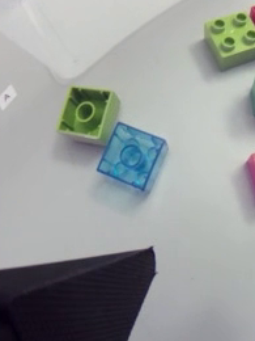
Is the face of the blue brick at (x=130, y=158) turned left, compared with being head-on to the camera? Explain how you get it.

Normal (right, down, forward): (-0.17, -0.19, -0.97)
Result: Yes.

